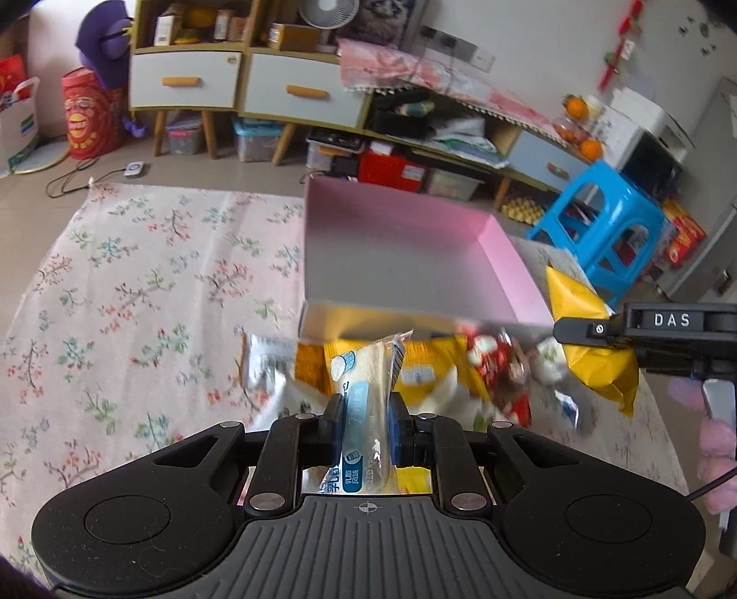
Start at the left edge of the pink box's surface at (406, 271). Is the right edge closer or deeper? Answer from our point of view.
Deeper
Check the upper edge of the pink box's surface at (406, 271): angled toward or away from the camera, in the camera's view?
Away
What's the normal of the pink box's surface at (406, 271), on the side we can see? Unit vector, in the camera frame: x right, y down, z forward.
[0.28, -0.64, -0.71]
